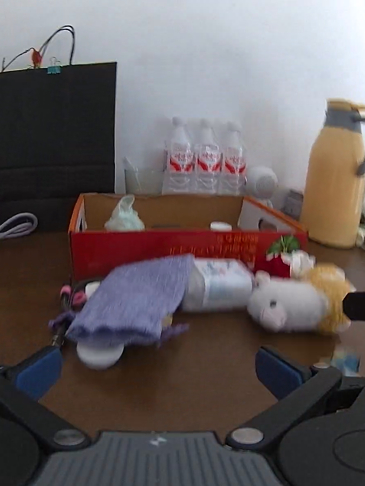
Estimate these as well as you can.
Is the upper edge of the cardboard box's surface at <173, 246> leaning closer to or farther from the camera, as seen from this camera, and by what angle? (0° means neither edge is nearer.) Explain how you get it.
Normal (right, down, forward): [0.23, 0.38, -0.90]
Result: 23 degrees closer
